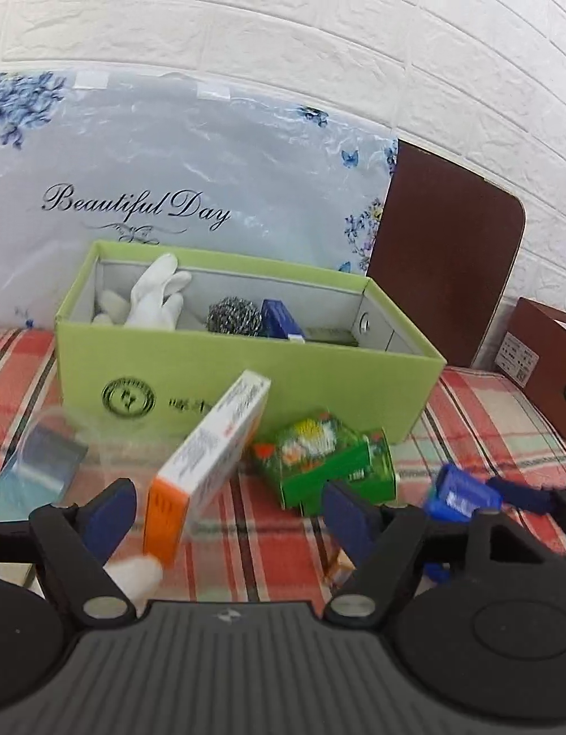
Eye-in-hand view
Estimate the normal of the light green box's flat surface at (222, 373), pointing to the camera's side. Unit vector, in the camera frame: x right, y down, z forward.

[0.21, 0.58, -0.78]

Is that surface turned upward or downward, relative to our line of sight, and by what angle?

Down by 37°

